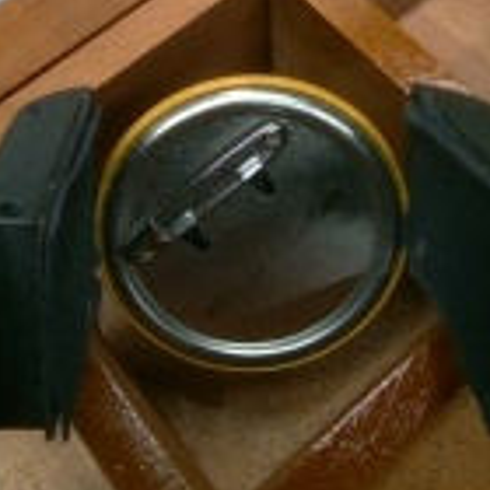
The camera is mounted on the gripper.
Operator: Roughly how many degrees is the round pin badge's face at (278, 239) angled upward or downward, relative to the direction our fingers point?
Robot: Up by 12 degrees.
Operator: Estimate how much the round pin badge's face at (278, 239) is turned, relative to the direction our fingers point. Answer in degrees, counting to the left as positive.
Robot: 3
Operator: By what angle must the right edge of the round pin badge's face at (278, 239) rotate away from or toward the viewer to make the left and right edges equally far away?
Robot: Turn it toward the viewer by 5 degrees.
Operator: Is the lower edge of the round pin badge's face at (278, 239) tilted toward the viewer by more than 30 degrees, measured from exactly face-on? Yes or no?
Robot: No.
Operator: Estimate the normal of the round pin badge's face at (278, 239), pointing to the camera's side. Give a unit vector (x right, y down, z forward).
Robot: [0.04, 0.27, -0.96]
